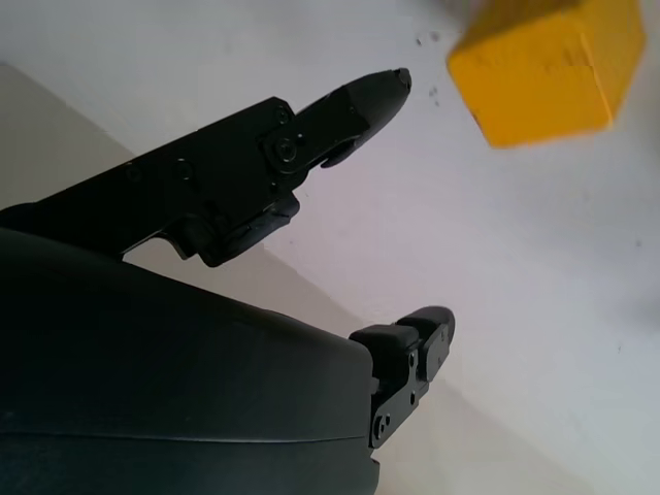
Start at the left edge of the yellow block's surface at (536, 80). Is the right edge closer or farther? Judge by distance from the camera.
closer
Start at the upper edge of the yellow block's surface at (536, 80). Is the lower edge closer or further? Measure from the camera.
further
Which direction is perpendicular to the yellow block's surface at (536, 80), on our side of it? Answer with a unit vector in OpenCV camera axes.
x=-0.57, y=0.74, z=-0.37
